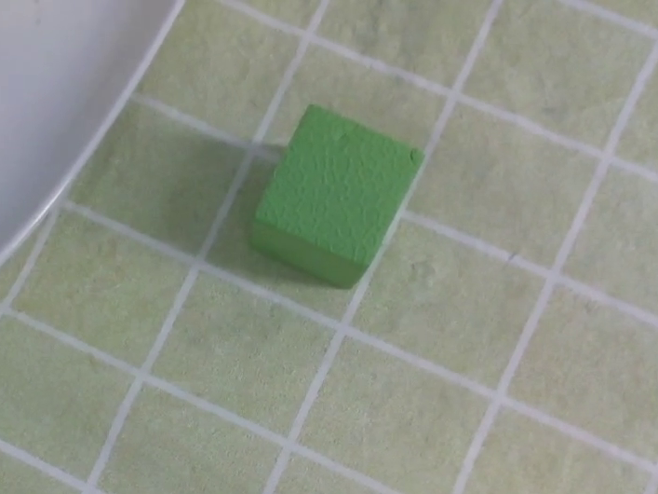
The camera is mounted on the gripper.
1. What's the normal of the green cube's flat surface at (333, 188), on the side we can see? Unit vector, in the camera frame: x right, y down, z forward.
x=0.12, y=-0.25, z=-0.96
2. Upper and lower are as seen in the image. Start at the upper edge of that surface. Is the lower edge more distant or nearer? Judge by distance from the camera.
nearer
